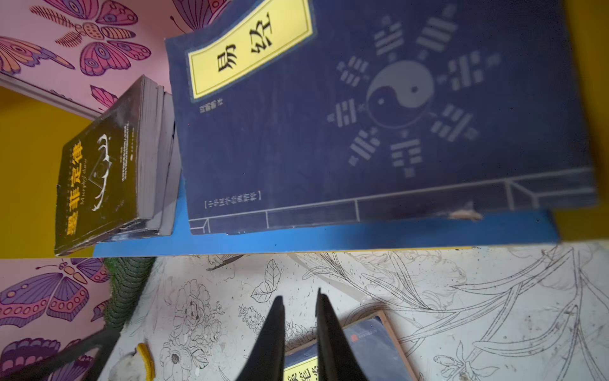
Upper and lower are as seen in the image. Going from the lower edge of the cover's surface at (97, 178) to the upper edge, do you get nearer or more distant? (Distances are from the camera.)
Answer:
More distant
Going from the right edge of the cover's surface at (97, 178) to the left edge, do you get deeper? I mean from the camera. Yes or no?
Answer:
Yes
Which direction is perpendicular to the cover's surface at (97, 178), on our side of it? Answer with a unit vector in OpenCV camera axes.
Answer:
x=-0.46, y=-0.13, z=-0.88
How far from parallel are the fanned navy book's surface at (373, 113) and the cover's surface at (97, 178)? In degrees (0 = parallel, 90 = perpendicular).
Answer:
9°
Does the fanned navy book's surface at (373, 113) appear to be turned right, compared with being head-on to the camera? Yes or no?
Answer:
No
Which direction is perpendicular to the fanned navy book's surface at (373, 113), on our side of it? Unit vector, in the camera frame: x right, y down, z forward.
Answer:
x=-0.48, y=0.03, z=-0.88
